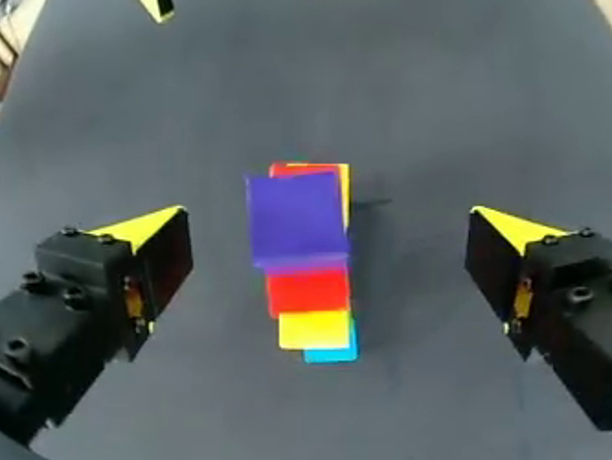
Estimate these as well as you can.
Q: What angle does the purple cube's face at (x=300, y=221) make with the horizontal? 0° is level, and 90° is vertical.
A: 10°
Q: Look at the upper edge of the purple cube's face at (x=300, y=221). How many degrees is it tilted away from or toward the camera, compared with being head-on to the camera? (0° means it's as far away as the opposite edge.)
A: away from the camera by 22°
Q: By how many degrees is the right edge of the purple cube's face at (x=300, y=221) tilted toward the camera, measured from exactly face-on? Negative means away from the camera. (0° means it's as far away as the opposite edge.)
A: 10
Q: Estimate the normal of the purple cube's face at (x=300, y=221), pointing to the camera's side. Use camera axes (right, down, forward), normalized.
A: x=-0.14, y=-0.35, z=-0.92
